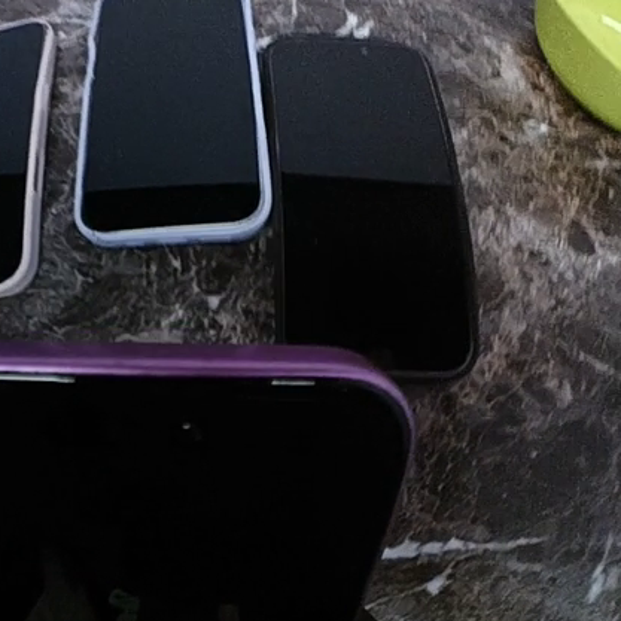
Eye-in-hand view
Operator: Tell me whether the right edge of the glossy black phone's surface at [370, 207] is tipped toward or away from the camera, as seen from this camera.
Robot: Away from the camera.
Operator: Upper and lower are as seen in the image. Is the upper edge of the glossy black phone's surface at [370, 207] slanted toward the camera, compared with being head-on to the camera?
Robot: No.
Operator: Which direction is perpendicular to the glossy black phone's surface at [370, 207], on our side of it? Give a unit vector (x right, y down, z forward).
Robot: (0.11, -0.26, -0.96)
